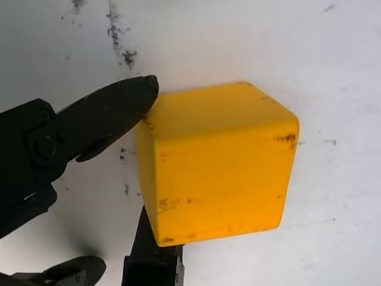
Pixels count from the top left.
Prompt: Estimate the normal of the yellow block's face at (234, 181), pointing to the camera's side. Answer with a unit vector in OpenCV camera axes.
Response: x=0.39, y=0.43, z=-0.81

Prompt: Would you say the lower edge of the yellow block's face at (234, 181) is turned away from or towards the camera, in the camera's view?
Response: away

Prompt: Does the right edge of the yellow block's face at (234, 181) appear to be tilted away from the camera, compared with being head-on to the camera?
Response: yep

